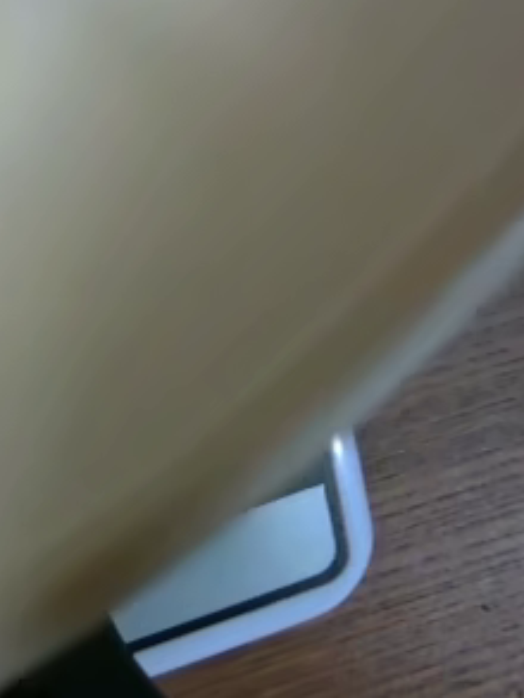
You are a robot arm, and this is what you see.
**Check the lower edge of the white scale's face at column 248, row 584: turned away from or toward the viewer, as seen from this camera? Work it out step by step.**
Normal (right, down, forward): x=0.44, y=0.23, z=-0.87
Result: Away from the viewer.

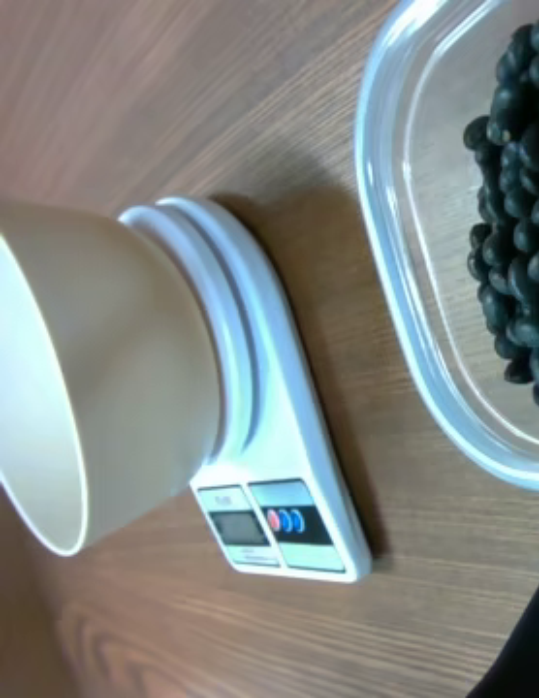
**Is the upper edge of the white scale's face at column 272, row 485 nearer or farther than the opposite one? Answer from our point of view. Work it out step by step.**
Normal (right, down, forward): x=-0.84, y=0.31, z=-0.45
Result: Nearer.

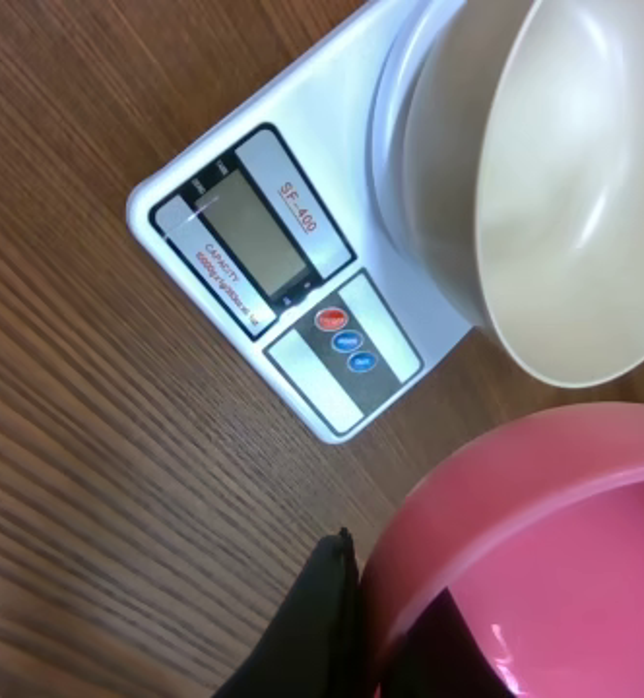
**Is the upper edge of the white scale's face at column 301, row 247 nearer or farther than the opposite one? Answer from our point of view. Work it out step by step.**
Normal (right, down, forward): x=0.42, y=0.42, z=-0.80
Result: Nearer.

